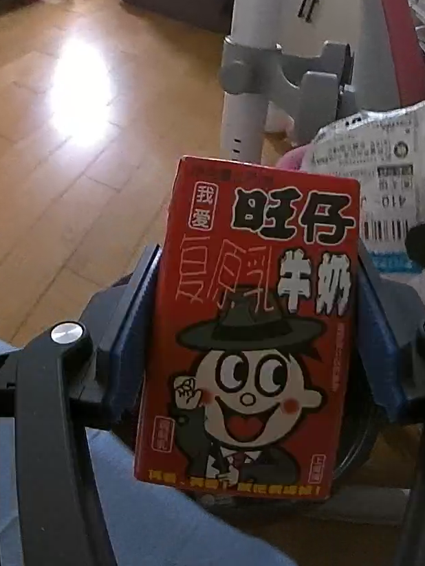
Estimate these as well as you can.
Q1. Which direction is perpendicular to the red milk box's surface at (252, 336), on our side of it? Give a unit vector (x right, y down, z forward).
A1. [-0.06, -0.04, -1.00]

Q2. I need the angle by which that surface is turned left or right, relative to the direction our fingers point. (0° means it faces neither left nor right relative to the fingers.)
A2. Right by 2 degrees.

